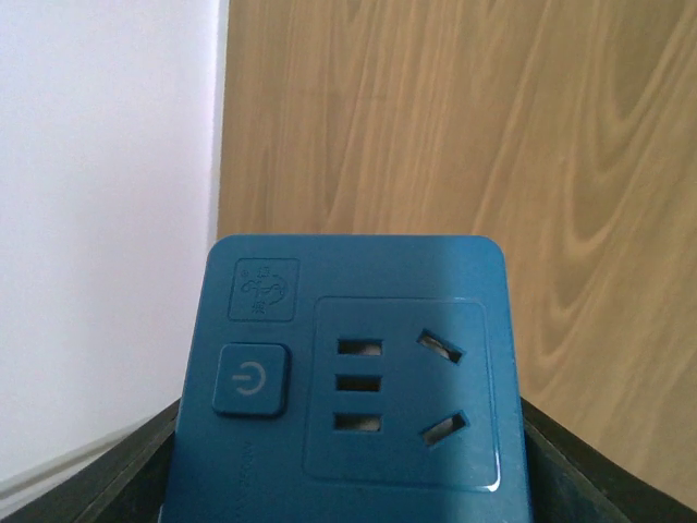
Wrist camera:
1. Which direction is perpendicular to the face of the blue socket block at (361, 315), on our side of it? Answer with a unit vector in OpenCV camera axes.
x=-0.07, y=-0.38, z=-0.92
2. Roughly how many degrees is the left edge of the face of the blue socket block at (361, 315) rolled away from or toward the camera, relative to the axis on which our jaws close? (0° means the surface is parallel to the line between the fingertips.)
4° away.
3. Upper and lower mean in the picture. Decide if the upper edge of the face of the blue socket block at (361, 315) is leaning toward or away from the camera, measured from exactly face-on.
Away.
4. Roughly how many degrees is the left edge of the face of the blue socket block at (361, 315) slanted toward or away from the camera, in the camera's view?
3° away.
